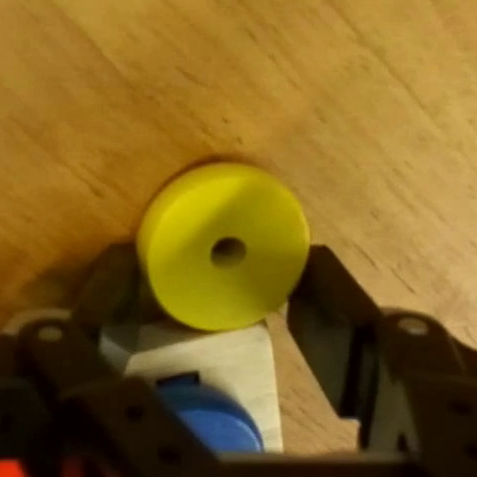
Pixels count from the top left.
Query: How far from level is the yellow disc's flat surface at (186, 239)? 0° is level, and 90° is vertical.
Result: 5 degrees
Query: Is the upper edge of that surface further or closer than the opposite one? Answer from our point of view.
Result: closer
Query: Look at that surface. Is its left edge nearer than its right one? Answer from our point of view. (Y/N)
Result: Y
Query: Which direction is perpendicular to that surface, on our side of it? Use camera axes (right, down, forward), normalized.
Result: x=0.28, y=0.30, z=-0.91
